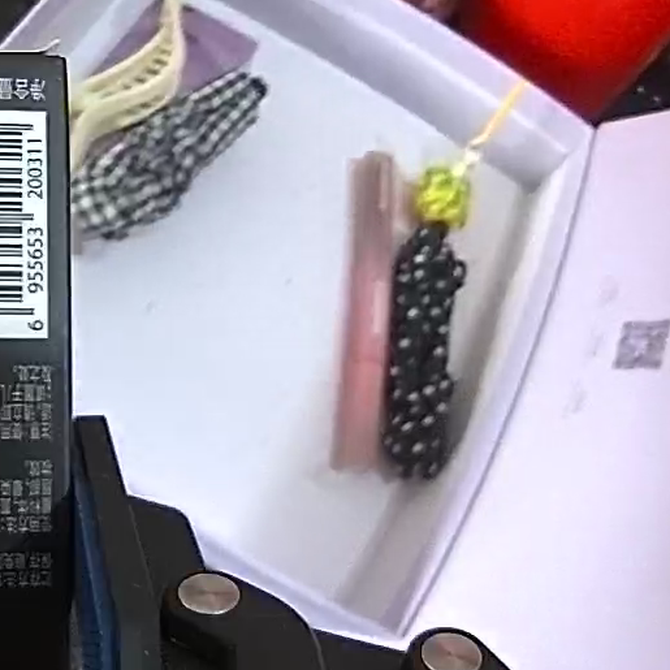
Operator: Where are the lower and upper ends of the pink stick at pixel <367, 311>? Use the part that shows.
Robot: <349, 470> and <375, 151>
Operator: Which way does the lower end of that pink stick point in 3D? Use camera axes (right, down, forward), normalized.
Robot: (-0.09, 0.93, -0.35)
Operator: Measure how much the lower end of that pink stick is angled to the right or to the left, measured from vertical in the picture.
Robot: 5 degrees to the left
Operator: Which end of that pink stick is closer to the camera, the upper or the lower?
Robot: the lower end
